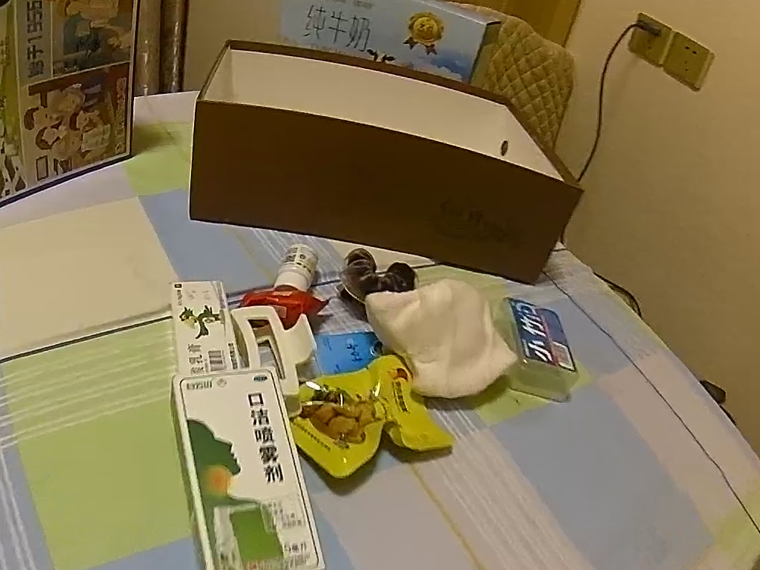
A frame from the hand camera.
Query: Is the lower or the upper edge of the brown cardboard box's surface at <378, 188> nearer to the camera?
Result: the upper edge
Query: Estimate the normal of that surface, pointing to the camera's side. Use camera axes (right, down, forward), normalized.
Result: [0.08, 0.63, -0.77]
